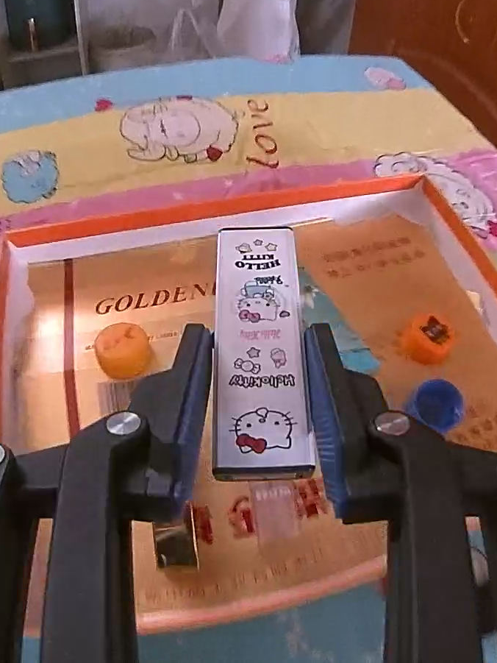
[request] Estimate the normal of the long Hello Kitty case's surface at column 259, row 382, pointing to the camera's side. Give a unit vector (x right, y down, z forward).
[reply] [0.04, -0.45, -0.89]
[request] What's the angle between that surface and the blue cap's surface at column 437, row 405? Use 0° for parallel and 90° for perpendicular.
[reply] 5 deg
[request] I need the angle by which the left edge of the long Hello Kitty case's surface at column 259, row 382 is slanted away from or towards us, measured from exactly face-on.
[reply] Towards by 3 deg
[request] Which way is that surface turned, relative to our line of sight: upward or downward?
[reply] Up
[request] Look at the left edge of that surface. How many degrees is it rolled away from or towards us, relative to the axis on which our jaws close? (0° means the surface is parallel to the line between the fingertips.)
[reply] Towards by 2 deg
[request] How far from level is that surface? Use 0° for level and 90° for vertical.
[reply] 6 deg
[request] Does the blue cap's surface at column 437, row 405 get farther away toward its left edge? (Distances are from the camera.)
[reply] No
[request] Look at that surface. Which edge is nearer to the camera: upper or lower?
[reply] Lower
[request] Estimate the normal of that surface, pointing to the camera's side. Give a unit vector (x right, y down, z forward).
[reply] [0.11, -0.40, -0.91]
